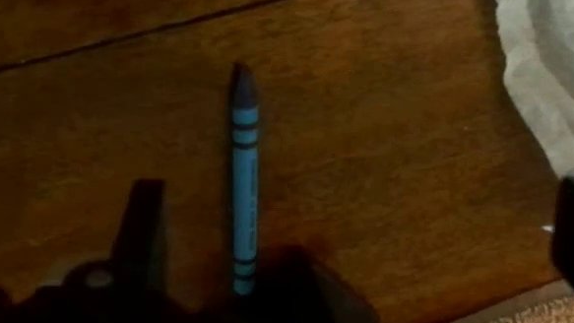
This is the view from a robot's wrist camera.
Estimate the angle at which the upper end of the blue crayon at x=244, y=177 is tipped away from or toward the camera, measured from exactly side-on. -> 31° toward the camera
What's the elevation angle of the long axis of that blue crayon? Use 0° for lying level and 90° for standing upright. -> 1°
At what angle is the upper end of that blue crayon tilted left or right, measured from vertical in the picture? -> 0°
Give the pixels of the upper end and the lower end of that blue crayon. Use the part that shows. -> x=243, y=63 and x=245, y=295
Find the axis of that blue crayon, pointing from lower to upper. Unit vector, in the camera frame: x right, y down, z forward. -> x=0.02, y=-0.88, z=-0.48
